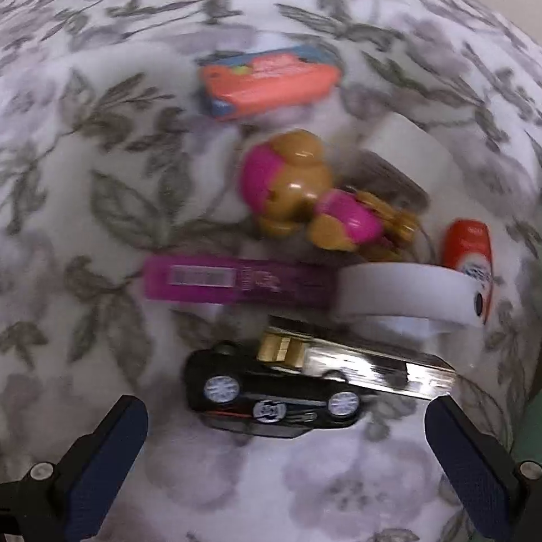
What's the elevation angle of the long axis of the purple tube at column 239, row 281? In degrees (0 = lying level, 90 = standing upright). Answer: 0°.
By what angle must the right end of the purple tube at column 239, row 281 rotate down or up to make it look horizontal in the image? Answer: Turn it 3° up.
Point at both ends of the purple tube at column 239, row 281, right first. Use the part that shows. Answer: column 335, row 288 and column 142, row 276
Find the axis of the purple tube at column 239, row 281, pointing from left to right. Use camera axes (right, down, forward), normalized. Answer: (1.00, 0.07, 0.06)
